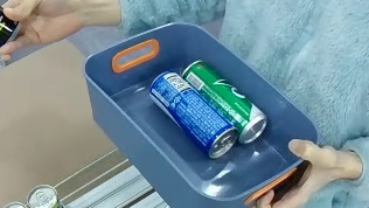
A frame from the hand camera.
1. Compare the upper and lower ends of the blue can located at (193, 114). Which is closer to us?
The lower end
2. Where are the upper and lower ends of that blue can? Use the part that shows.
(158, 77) and (227, 151)
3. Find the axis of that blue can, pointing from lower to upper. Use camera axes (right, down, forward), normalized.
[-0.61, -0.64, 0.47]
